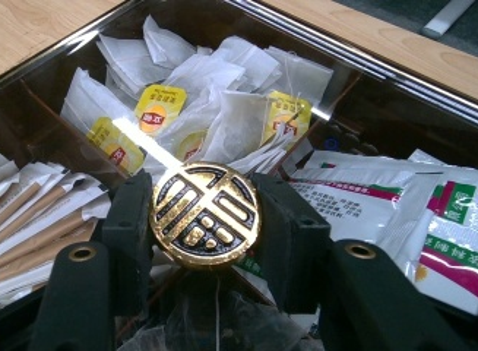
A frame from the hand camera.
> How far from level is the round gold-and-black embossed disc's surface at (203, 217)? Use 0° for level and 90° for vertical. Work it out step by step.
Normal (right, down, forward): x=0.08, y=-0.54, z=-0.84
Up: x=0.12, y=-0.48, z=-0.87
Result: 5°
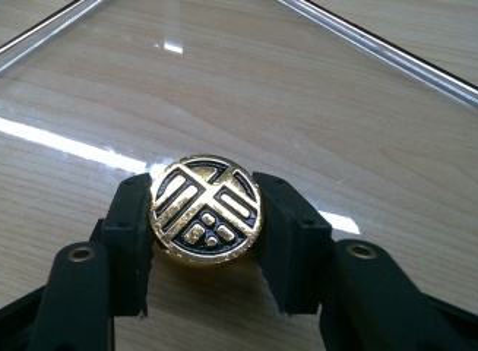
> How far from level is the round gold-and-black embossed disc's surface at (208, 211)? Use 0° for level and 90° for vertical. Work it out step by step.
Normal (right, down, forward): x=0.10, y=-0.39, z=-0.92
Up: x=0.16, y=-0.44, z=-0.88
Result: 5°
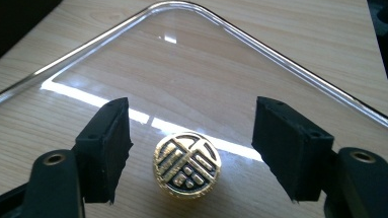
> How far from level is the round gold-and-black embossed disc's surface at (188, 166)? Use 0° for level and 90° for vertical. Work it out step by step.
Normal (right, down, forward): x=0.07, y=-0.41, z=-0.91
Up: x=0.12, y=-0.49, z=-0.86
Result: 6°
